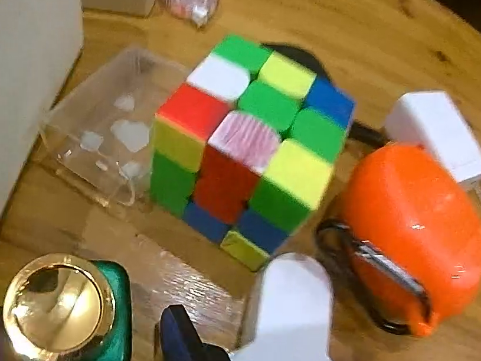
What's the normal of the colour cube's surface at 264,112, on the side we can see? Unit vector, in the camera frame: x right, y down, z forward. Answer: x=0.25, y=-0.51, z=-0.82
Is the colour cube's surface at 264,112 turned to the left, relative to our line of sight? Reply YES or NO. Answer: NO
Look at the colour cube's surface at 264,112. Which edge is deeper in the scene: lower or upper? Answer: The upper edge.
